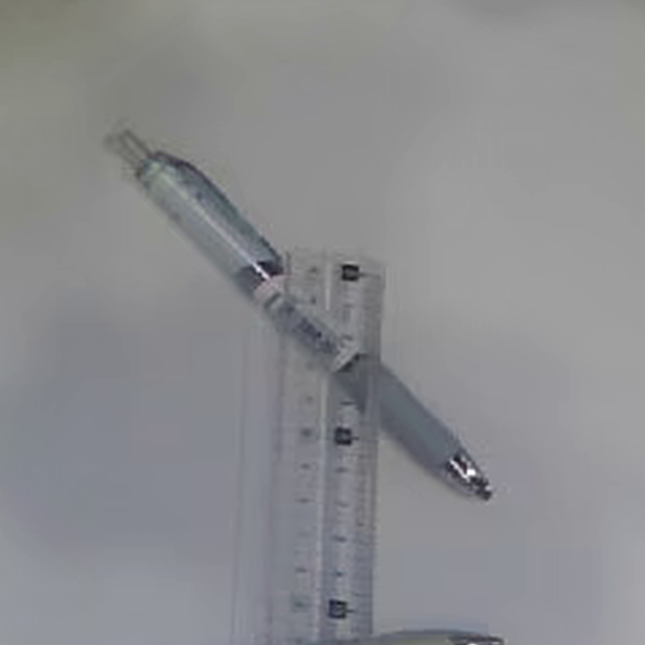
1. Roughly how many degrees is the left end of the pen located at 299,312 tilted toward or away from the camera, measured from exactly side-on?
2 degrees away from the camera
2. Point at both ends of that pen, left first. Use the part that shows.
117,130 and 489,498
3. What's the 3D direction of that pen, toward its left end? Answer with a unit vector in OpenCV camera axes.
[-0.70, -0.71, 0.02]
